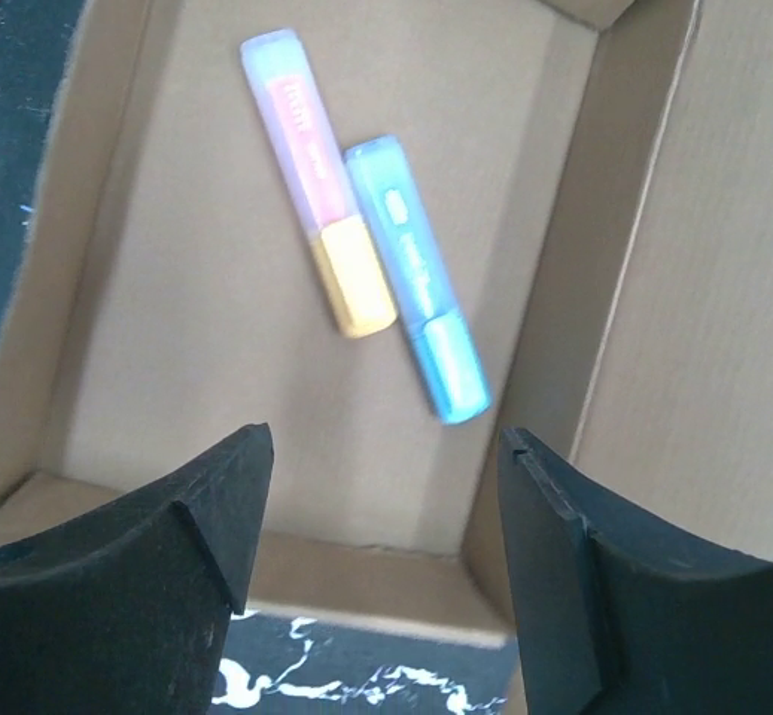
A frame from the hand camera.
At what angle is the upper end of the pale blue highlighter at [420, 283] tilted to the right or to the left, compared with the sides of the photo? 20° to the left
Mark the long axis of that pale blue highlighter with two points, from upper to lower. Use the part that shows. [369, 141] and [469, 419]
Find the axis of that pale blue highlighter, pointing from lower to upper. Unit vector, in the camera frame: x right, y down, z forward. (-0.35, -0.93, -0.12)
